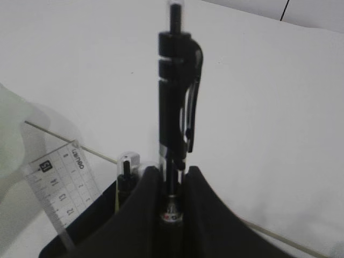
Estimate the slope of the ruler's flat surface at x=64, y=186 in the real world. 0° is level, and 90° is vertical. 61 degrees
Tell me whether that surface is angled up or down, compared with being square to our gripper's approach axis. up
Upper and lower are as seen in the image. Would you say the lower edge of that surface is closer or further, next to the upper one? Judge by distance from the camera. further
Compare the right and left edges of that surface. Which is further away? the right edge
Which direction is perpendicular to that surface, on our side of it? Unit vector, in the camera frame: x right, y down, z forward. (0.63, 0.14, -0.76)
